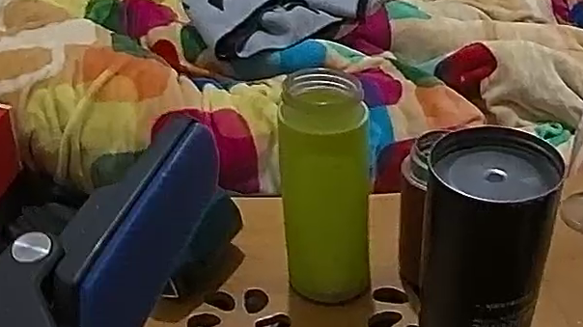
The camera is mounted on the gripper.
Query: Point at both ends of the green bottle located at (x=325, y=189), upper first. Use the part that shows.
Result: (x=323, y=72) and (x=332, y=305)
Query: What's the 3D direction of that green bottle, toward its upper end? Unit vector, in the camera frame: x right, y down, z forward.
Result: (-0.03, -0.85, -0.53)
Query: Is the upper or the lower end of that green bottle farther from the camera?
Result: lower
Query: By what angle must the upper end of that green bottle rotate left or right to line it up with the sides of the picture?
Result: turn it right by 2°
